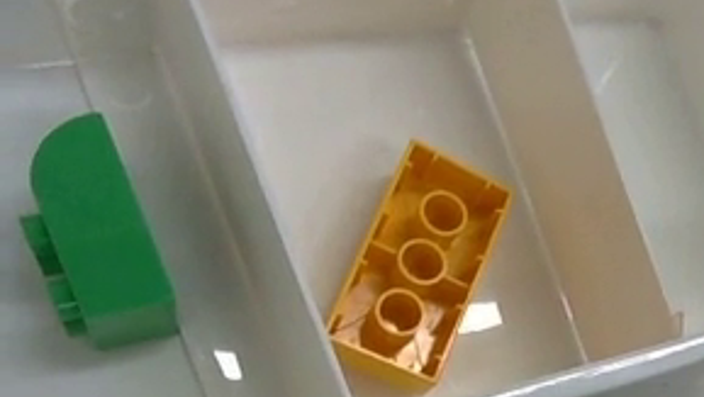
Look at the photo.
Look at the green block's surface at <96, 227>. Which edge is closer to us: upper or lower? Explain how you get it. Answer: Normal (right, down, forward): (0.17, -0.36, -0.92)
Result: the lower edge
